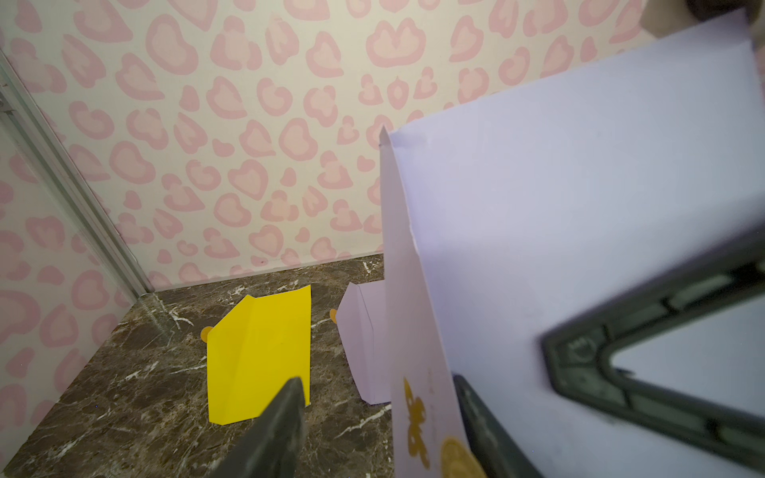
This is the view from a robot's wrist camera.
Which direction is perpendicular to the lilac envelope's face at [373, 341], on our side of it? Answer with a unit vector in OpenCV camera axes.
[-0.04, -0.84, -0.54]
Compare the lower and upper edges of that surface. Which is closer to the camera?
lower
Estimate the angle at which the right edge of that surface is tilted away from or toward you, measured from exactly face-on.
4 deg toward
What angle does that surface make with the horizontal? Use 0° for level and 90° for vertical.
2 deg
